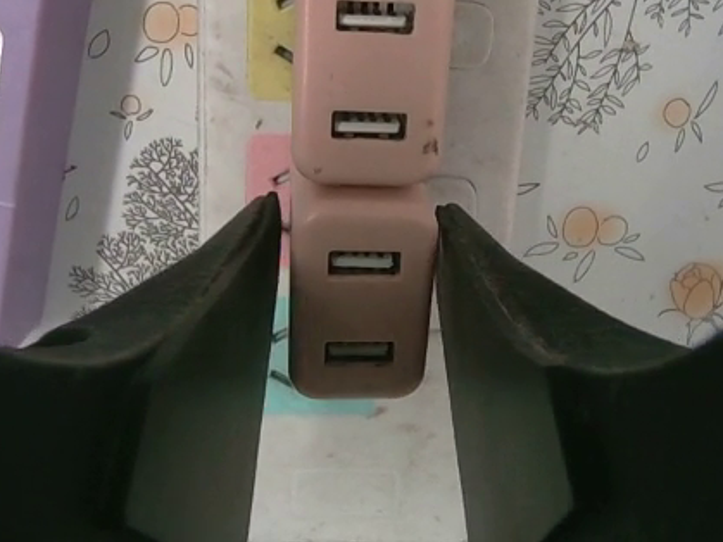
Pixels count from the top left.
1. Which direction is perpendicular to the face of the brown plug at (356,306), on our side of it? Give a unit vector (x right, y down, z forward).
[0.08, 0.46, -0.89]
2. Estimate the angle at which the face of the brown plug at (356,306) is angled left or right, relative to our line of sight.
5° right
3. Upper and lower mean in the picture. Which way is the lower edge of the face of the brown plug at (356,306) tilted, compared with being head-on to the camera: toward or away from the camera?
away from the camera
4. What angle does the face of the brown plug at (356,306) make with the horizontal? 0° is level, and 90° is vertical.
2°
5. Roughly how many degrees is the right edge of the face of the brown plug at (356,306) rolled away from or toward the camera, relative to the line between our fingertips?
5° away from the camera
